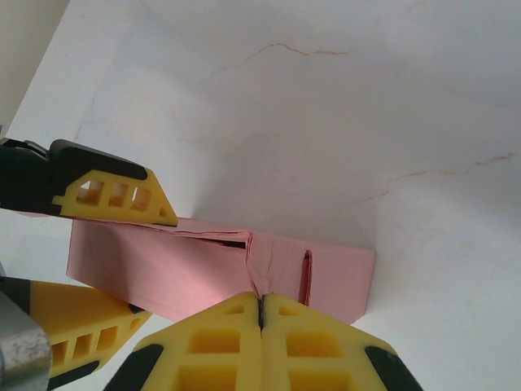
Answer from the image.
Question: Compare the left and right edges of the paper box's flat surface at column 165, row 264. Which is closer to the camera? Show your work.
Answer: Normal (right, down, forward): (-0.54, 0.06, -0.84)
Result: The right edge.

